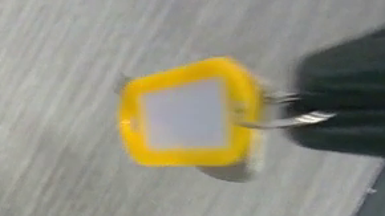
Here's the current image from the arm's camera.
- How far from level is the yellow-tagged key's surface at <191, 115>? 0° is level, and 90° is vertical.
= 89°.
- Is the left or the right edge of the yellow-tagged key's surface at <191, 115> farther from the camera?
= Left.
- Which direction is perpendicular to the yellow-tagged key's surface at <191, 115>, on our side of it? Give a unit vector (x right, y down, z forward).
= x=-0.75, y=0.13, z=-0.64
